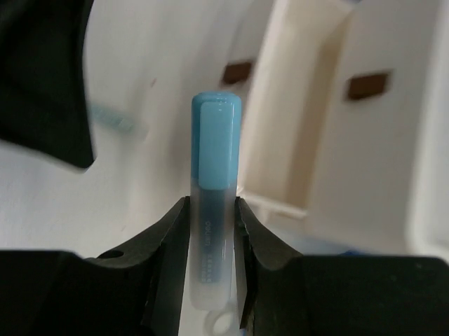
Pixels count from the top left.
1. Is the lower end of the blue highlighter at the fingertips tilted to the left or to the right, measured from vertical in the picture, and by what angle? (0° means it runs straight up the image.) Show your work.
Ends: lower (209, 310); upper (218, 92)
Result: Left by 2 deg
